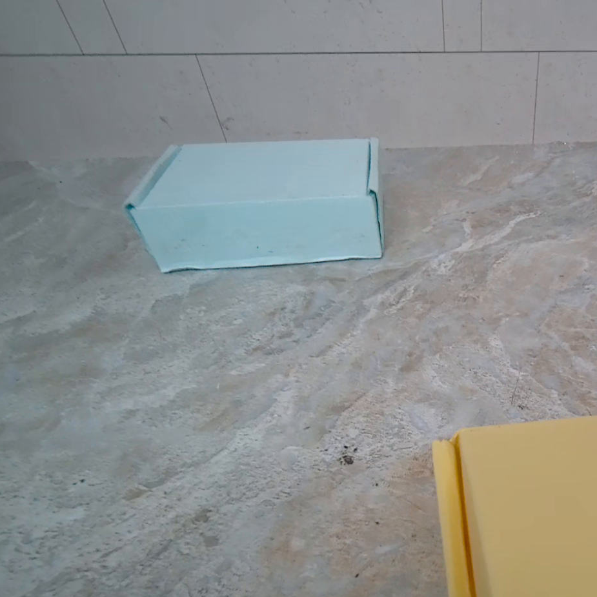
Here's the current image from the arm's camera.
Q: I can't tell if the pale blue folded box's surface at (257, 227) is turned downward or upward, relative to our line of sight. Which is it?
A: downward
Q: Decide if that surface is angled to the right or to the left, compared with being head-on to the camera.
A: to the left
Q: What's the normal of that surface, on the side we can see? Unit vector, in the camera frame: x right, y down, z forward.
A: [-0.17, 0.50, -0.85]
